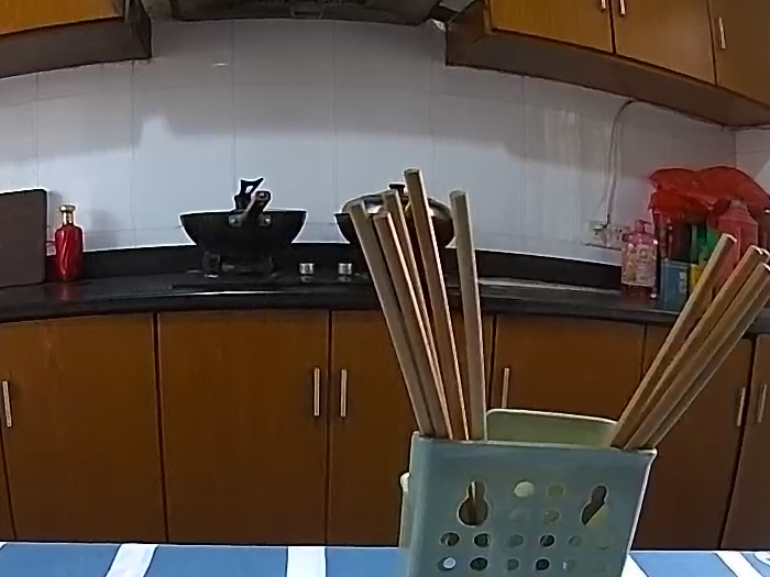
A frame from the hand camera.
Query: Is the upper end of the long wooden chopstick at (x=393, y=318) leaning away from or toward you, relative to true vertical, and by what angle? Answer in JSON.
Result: {"direction": "toward", "degrees": 23}
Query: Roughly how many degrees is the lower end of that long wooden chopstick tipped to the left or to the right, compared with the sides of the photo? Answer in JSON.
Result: {"direction": "right", "degrees": 17}
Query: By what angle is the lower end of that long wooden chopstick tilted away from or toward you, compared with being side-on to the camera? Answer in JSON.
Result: {"direction": "away", "degrees": 28}
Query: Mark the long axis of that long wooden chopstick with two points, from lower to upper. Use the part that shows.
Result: (x=428, y=436) and (x=355, y=201)
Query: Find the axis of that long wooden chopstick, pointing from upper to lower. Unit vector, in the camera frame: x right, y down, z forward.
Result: x=0.26, y=0.87, z=0.42
